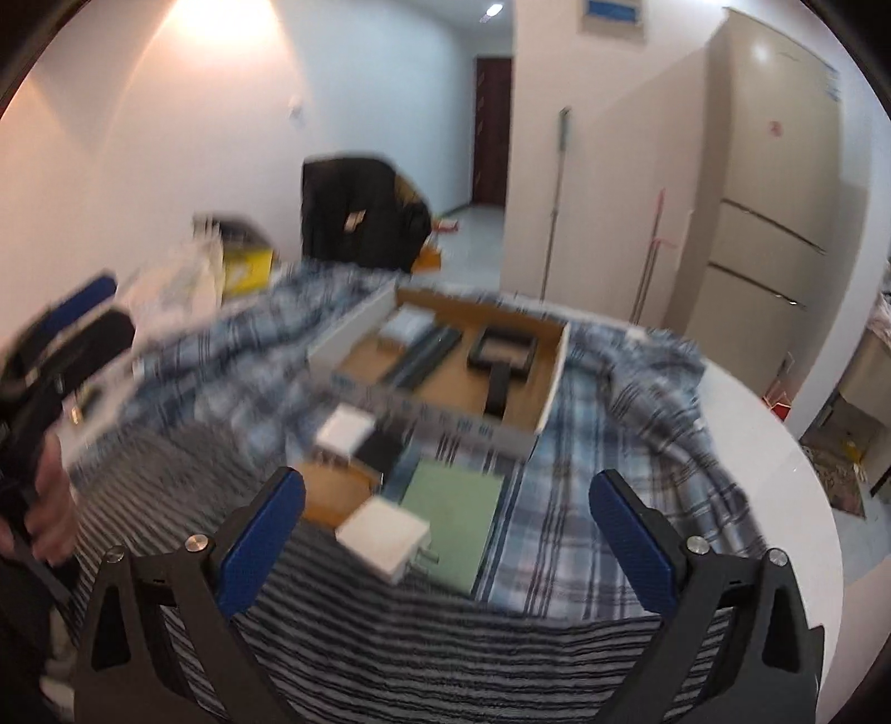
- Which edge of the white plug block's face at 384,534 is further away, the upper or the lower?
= upper
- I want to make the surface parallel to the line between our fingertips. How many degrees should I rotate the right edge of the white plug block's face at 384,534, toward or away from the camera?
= 0 deg
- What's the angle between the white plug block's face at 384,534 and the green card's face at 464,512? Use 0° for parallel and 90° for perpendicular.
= 8 deg
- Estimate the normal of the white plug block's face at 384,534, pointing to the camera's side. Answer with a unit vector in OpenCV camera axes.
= x=0.00, y=-0.87, z=-0.50
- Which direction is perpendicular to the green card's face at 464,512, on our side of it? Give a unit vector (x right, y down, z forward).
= x=-0.03, y=-0.79, z=-0.61
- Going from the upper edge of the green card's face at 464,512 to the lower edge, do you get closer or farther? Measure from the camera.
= closer
